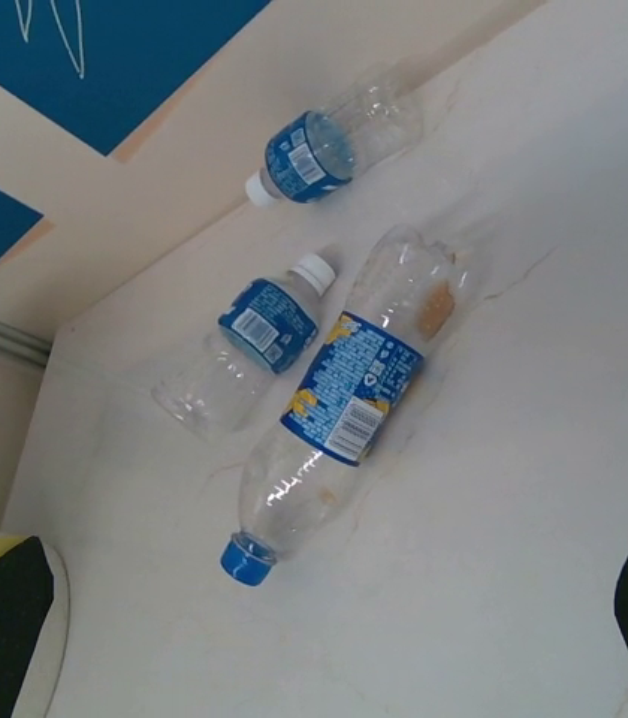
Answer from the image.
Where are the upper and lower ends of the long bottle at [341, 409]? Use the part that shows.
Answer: [434, 240] and [245, 584]
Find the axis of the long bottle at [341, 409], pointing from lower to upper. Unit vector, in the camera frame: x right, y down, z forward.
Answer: [0.47, -0.88, -0.12]
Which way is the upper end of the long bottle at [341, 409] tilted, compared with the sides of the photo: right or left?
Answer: right
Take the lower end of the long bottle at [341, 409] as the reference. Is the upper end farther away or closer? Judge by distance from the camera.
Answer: closer
